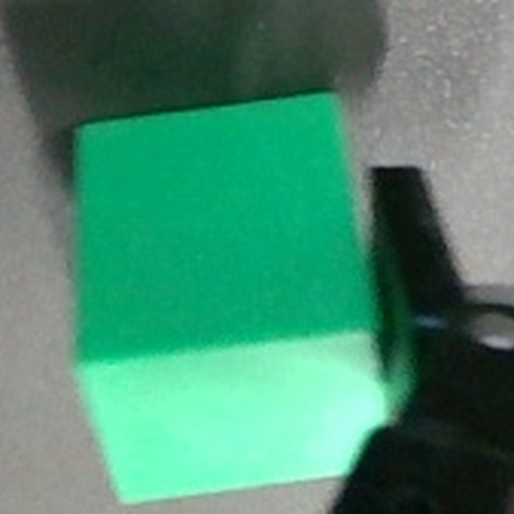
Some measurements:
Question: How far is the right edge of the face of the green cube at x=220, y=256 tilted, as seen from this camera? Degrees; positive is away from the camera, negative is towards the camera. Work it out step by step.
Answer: Normal (right, down, forward): (-0.05, -0.47, -0.88)
Result: -5

